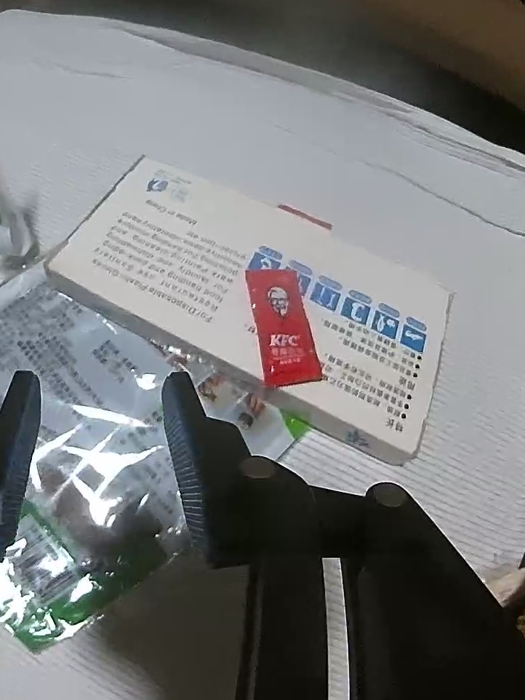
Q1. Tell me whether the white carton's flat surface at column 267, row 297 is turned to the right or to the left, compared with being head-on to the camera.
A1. right

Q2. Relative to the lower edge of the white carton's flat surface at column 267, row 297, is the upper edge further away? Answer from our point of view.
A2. yes

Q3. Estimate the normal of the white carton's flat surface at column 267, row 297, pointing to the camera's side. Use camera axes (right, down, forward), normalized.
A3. x=0.20, y=-0.42, z=-0.89

